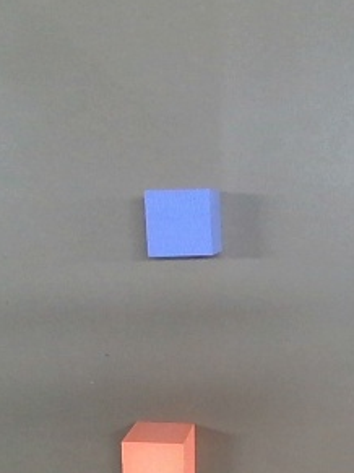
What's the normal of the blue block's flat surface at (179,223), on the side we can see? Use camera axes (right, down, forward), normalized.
[-0.23, 0.00, -0.97]

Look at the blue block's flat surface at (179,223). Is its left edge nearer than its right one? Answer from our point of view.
No

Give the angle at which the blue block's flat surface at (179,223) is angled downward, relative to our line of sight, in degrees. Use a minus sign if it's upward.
-1

